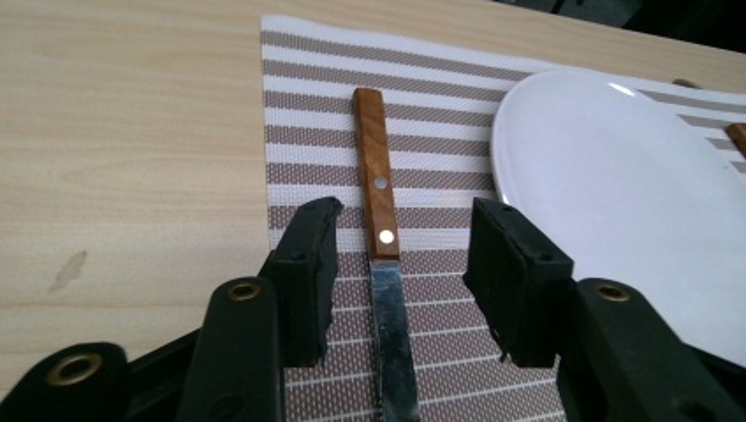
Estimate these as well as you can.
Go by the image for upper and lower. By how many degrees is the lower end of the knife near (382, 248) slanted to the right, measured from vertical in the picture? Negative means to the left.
6
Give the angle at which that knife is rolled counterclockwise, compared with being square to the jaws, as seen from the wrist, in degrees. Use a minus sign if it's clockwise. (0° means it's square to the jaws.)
7
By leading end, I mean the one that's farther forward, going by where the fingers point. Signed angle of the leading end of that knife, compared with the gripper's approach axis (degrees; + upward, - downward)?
47
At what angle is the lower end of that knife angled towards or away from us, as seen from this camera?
23 degrees towards us.
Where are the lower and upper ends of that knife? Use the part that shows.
(401, 421) and (365, 88)
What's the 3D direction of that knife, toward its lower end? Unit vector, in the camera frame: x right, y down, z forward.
(0.09, 0.90, -0.43)
